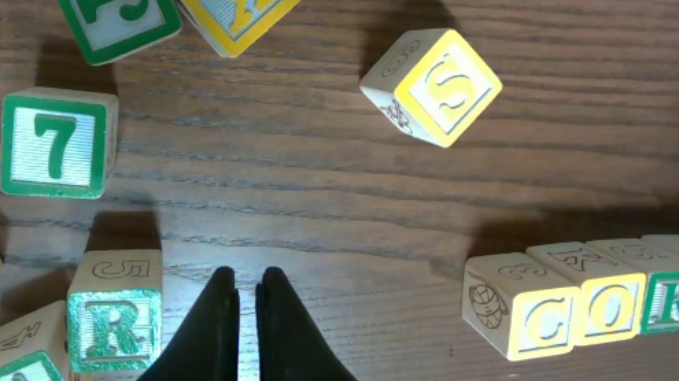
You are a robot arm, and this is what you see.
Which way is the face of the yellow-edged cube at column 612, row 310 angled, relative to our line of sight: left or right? Right.
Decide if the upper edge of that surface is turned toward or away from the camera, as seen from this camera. Toward.
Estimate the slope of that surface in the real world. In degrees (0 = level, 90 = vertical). 0 degrees.
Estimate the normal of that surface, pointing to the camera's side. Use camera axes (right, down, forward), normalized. (0.36, 0.29, -0.89)
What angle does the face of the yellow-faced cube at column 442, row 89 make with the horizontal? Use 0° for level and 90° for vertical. 0 degrees.
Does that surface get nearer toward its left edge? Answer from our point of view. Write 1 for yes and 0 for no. 1
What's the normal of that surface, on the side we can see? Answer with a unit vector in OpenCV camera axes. (0.35, 0.30, -0.89)
